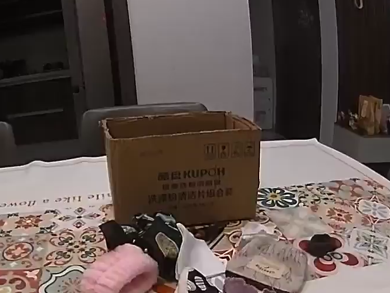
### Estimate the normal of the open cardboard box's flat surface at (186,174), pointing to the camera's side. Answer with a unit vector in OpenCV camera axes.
(0.27, 0.29, -0.92)

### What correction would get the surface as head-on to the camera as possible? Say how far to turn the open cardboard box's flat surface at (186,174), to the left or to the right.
Turn it 15 deg left.

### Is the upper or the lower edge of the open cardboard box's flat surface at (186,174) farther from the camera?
Lower.

